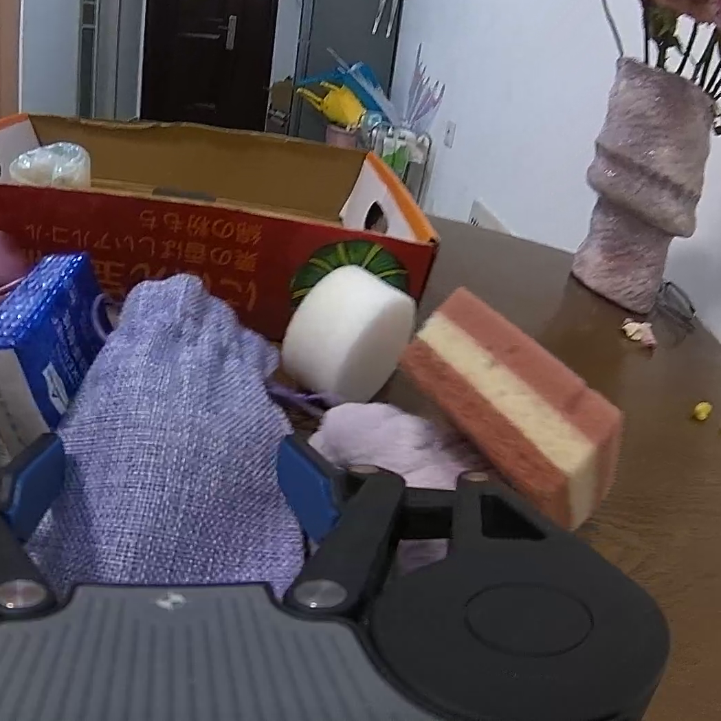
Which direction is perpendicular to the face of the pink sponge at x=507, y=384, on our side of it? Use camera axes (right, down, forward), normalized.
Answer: [-0.45, -0.42, -0.79]
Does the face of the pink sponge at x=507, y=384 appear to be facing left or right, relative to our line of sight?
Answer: Left.
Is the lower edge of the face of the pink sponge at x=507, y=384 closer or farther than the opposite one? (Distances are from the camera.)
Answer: Closer.
